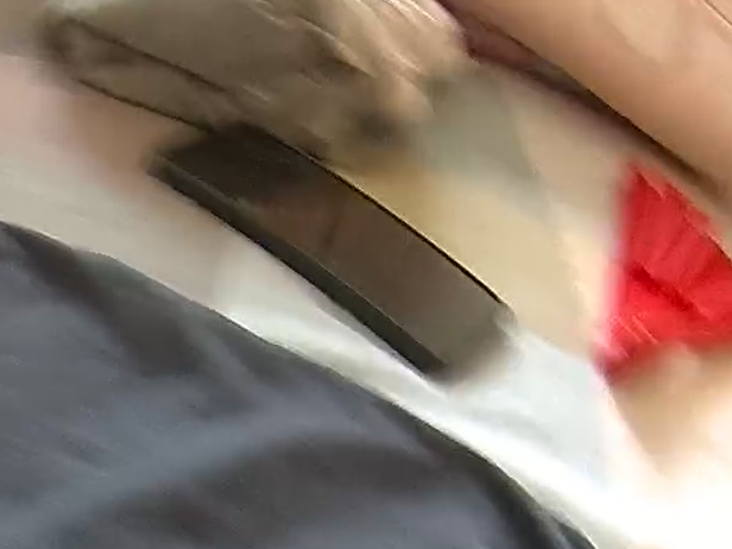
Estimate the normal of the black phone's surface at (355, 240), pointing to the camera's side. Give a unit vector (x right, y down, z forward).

[0.40, -0.76, -0.52]

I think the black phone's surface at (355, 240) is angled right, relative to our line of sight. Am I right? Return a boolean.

True

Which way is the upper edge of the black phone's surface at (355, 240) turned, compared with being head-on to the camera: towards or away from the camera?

Away

